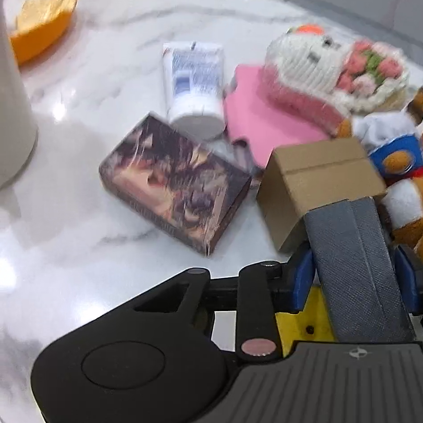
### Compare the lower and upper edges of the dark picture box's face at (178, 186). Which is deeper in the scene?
Upper.

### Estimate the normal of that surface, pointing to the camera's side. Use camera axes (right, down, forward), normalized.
[0.04, -0.42, -0.91]

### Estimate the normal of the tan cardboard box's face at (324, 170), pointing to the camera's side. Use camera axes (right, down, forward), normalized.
[0.01, -0.45, -0.90]

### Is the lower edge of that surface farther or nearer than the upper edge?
Nearer.

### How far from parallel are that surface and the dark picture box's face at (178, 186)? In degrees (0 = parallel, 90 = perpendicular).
3°.

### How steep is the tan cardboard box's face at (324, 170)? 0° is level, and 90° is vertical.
3°.

